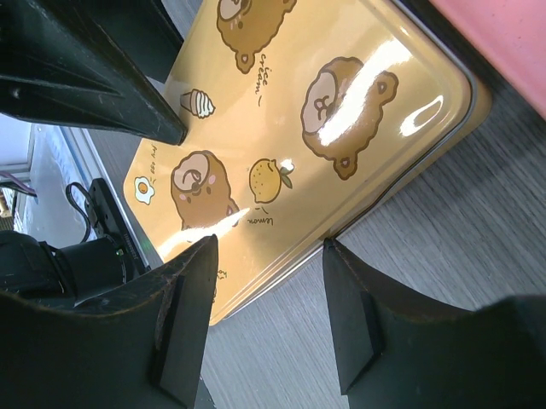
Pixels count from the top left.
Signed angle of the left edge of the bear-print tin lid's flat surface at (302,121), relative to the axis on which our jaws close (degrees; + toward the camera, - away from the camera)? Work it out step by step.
Normal (right, down, forward): (-0.62, 0.21, -0.75)
Line between the fingertips: (1.00, 0.01, 0.00)
Result: -38
